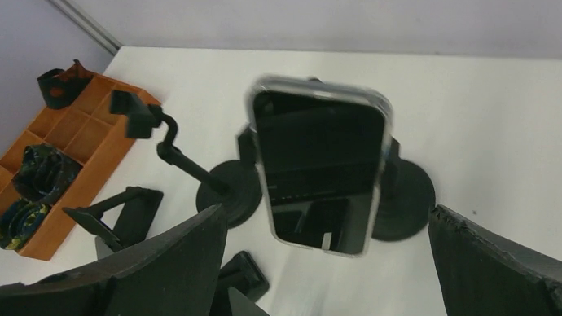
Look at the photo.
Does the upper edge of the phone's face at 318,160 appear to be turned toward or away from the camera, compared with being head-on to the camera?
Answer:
Toward the camera.
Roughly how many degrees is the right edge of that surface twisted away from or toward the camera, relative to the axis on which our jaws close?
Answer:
9 degrees toward the camera.
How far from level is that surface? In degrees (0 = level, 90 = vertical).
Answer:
72 degrees.
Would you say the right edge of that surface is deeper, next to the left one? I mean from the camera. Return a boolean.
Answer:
False
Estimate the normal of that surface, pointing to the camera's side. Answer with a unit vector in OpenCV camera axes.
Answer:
(-0.24, 0.69, -0.68)
